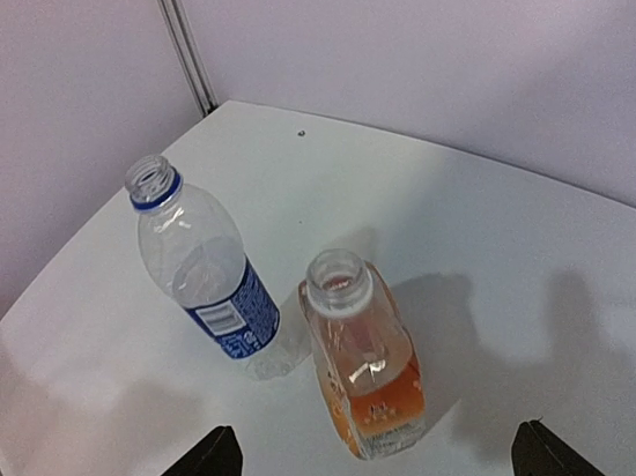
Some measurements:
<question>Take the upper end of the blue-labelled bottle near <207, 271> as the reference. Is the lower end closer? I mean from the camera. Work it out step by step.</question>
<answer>Ends: lower <284, 375>; upper <139, 160>
Axis, upper to lower (right, down, forward): x=0.26, y=0.70, z=0.66
Result: No</answer>
